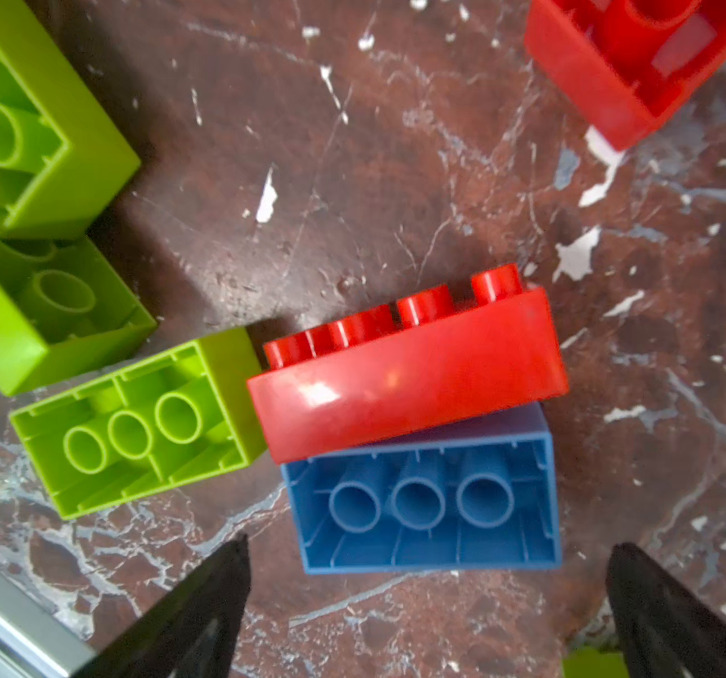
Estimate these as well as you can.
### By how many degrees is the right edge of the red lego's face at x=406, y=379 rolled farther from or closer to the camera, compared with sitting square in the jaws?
9 deg closer

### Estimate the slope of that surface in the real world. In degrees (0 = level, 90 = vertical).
1 deg

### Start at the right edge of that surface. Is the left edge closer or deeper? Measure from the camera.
Deeper

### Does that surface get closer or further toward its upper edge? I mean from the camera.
Closer

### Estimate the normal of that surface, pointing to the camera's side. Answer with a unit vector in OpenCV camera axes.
[-0.30, 0.20, -0.93]

